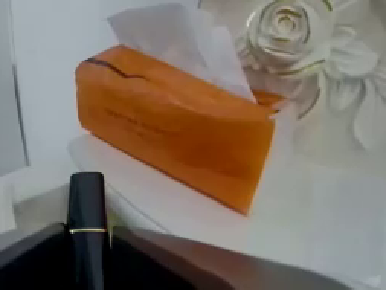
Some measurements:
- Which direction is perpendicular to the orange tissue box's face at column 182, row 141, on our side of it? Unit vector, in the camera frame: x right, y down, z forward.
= x=-0.49, y=0.39, z=-0.78
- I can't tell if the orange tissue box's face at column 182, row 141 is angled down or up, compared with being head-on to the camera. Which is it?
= Down
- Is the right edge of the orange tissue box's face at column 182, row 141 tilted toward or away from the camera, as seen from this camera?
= Toward the camera
